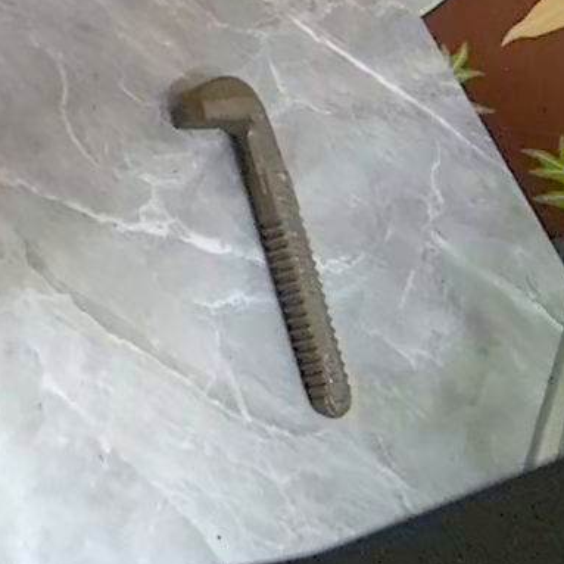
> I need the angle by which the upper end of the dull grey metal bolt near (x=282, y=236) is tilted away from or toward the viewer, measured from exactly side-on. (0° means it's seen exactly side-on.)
1 degree toward the viewer
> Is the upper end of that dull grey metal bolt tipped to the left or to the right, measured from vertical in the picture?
To the left
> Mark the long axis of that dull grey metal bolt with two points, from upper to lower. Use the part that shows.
(x=233, y=71) and (x=337, y=416)
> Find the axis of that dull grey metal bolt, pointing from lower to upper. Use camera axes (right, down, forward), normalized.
(-0.25, -0.97, -0.05)
